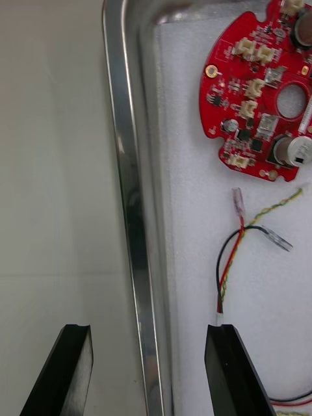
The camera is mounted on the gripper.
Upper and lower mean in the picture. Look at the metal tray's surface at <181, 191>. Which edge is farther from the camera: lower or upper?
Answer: Lower.
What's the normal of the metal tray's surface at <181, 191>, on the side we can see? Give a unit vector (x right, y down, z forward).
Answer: [-0.03, 0.21, -0.98]
